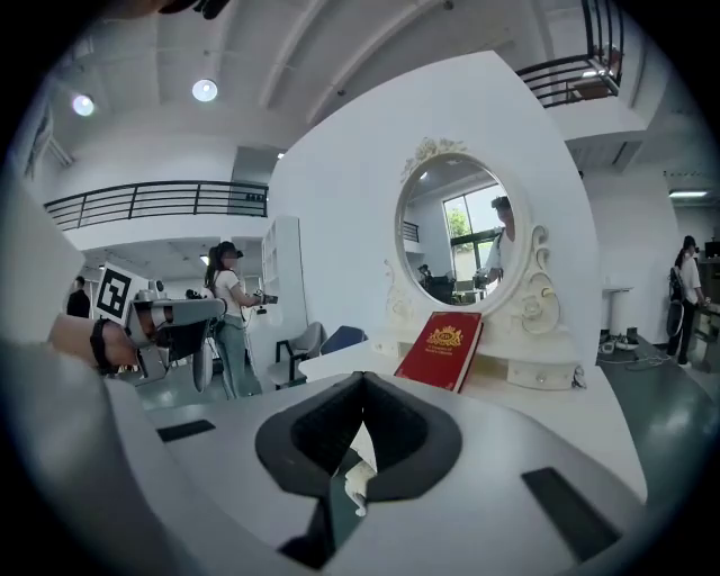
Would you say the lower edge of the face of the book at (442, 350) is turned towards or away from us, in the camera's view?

Towards.

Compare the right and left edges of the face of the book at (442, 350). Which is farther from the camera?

Left.

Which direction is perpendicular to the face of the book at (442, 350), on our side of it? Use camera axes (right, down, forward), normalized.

(-0.53, -0.80, -0.28)

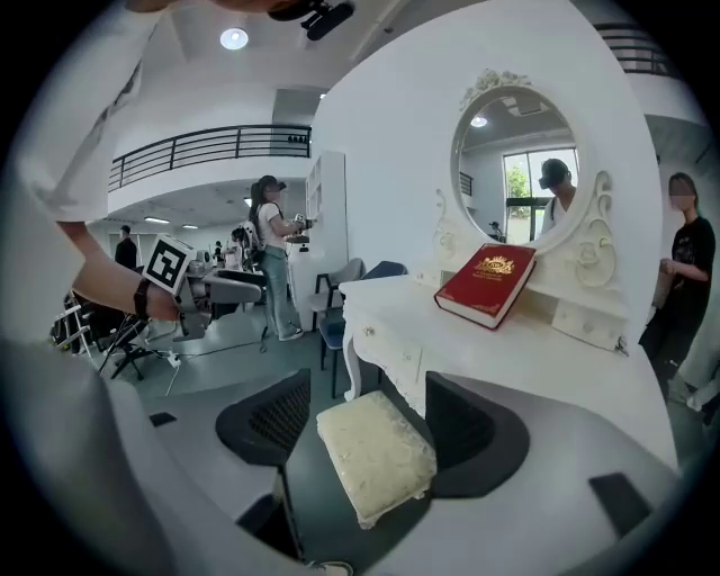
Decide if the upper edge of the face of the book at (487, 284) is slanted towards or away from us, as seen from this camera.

Away.

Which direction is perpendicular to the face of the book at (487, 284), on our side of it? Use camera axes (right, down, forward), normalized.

(-0.52, -0.76, -0.40)

